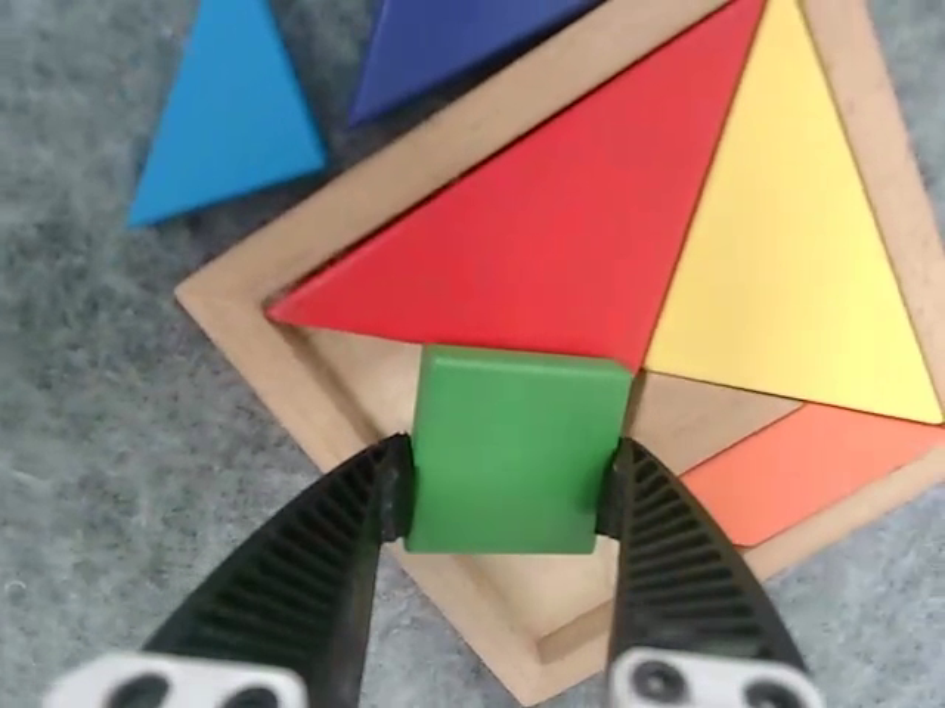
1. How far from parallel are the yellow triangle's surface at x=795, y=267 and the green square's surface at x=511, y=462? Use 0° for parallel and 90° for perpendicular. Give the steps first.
Normal (right, down, forward): x=0.13, y=0.33, z=-0.94
Other normal: x=0.12, y=0.34, z=-0.93
Result: 1°
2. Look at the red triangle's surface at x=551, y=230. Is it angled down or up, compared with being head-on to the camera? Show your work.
Normal (right, down, forward): x=0.13, y=0.33, z=-0.93
Result: down
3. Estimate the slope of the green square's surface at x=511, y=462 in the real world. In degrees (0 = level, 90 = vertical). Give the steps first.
Normal (right, down, forward): x=0.12, y=0.34, z=-0.93
Up: x=0.11, y=0.31, z=-0.94
Result: 2°
